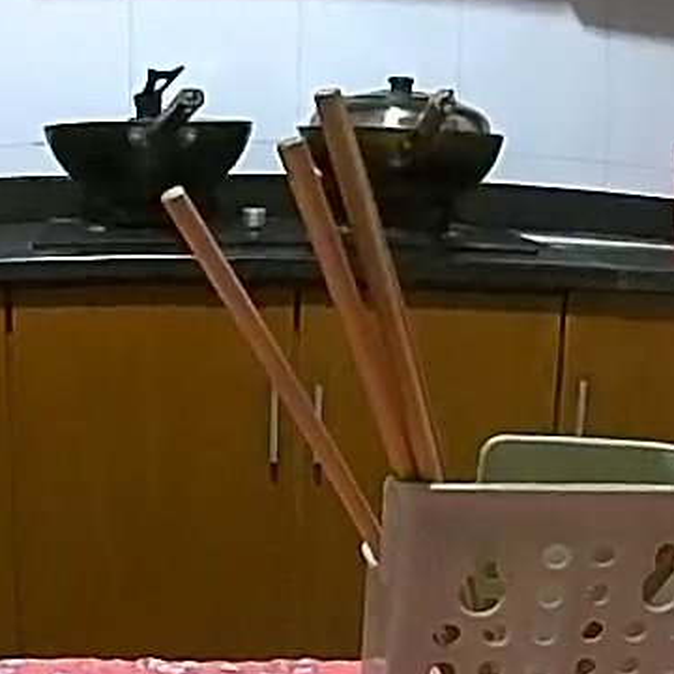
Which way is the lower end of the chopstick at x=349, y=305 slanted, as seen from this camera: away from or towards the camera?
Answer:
Away
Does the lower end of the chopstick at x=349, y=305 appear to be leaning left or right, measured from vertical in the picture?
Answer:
Right
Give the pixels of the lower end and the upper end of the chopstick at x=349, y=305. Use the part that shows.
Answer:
x=408, y=474 and x=287, y=137
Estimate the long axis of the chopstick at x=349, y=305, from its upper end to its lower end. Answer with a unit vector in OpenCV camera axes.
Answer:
[0.31, 0.85, 0.43]
